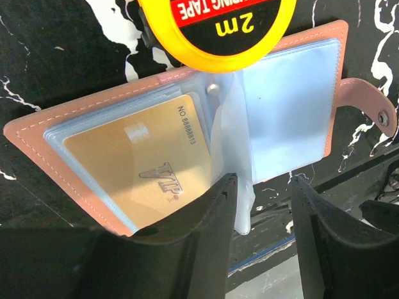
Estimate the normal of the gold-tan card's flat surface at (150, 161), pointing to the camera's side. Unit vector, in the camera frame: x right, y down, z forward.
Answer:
(0.32, 0.64, -0.70)
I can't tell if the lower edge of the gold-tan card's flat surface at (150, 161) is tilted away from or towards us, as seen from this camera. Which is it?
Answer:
Away.
